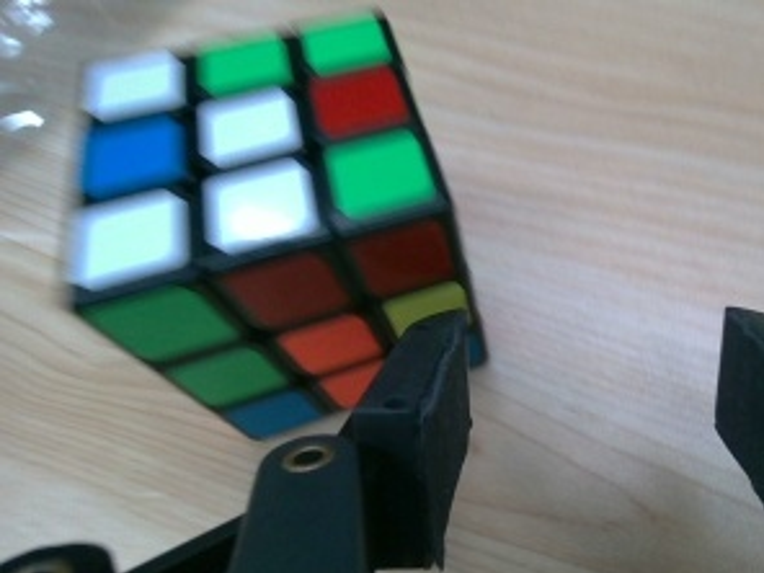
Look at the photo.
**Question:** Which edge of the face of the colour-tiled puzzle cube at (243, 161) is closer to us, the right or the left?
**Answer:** Right.

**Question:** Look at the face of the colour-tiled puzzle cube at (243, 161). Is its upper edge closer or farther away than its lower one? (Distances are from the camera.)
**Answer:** Farther away.

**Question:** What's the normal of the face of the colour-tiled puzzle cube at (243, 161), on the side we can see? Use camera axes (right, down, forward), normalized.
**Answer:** x=-0.23, y=-0.54, z=-0.81

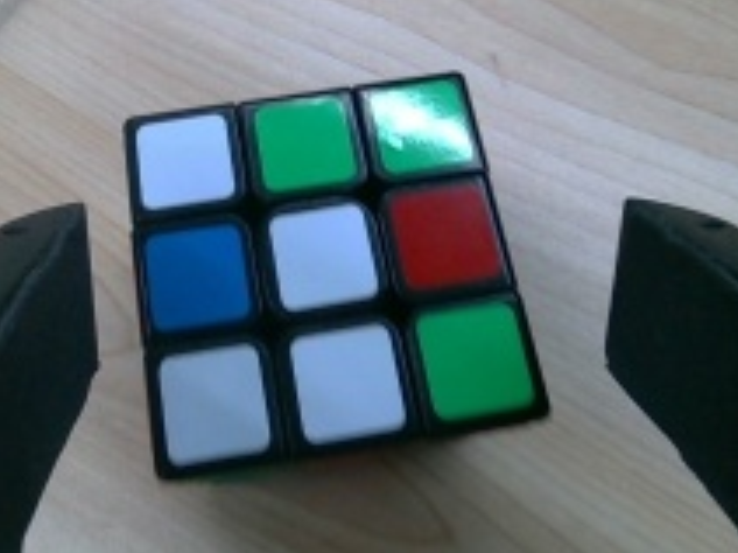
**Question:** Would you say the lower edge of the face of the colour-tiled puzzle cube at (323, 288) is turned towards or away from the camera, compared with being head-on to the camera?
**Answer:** Towards.

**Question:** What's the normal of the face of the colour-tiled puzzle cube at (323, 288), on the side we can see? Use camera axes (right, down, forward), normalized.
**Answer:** x=0.09, y=-0.22, z=-0.97

